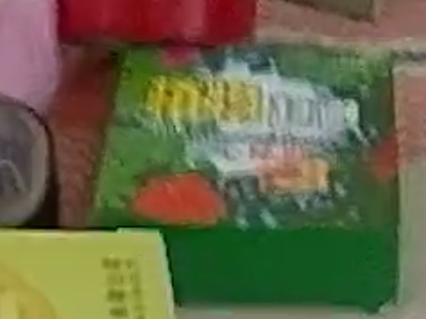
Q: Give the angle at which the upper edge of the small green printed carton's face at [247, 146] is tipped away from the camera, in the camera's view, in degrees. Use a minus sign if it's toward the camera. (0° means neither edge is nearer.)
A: 52
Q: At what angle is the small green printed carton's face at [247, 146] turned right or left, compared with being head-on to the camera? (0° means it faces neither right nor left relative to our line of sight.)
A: Right by 2 degrees
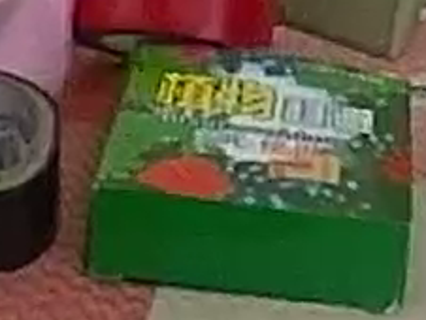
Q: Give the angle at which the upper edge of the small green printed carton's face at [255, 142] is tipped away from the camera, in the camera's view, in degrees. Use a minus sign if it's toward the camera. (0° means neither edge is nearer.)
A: 59
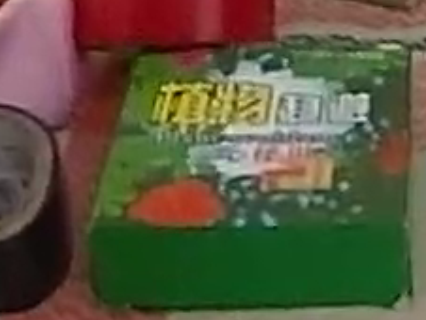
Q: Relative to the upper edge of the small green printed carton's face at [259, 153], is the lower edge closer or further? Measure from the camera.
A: Closer
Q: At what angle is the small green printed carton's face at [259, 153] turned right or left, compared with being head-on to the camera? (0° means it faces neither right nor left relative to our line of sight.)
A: Left by 8 degrees
